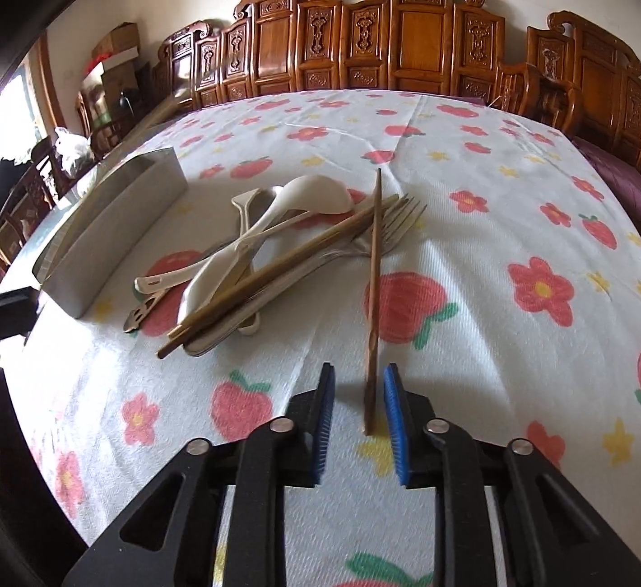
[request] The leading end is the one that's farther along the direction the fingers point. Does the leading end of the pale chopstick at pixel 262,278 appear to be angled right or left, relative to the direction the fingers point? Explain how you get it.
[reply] Ends: right 375,212; left 156,353
Axis, left to right (right, down, forward): x=0.76, y=-0.53, z=0.37
Fingers: x=0.13, y=-0.22, z=0.97
Result: Right.
